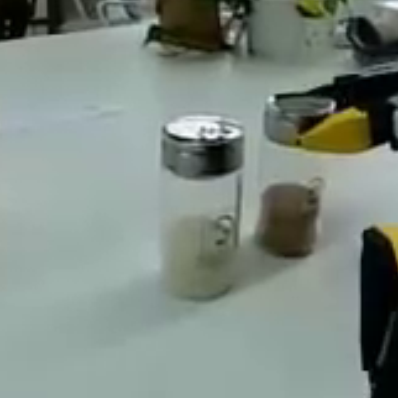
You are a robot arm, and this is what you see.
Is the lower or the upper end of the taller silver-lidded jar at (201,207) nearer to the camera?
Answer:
Upper.
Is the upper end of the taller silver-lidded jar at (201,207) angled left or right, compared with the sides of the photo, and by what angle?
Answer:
Right by 4 degrees.
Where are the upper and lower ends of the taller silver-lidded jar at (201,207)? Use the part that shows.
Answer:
(206,114) and (193,300)
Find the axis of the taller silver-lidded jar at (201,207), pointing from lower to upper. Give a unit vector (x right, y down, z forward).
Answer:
(0.05, -0.90, -0.43)
